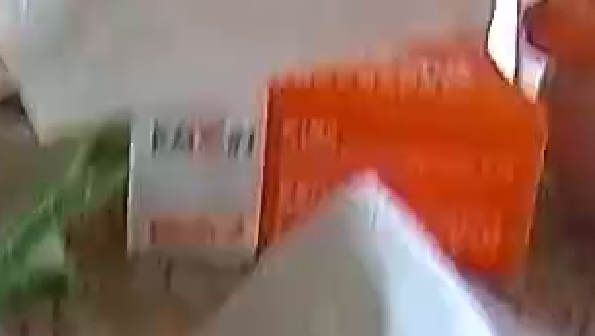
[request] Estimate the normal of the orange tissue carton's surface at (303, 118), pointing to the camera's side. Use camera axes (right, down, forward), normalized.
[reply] [0.18, 0.34, -0.92]
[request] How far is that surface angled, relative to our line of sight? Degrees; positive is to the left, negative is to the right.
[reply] -11
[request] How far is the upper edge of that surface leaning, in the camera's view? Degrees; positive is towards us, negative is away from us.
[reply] 18
